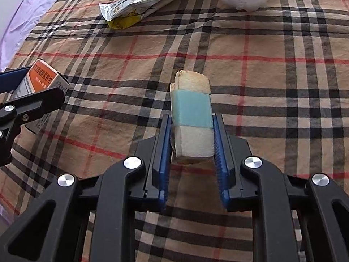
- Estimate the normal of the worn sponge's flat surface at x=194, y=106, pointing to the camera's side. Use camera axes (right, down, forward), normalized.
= [0.14, -0.30, -0.94]
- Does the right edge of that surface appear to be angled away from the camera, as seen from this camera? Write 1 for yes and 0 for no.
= 1
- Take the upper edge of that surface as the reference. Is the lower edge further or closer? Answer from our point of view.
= Closer
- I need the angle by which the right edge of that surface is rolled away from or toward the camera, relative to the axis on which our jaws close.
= Away by 13 degrees
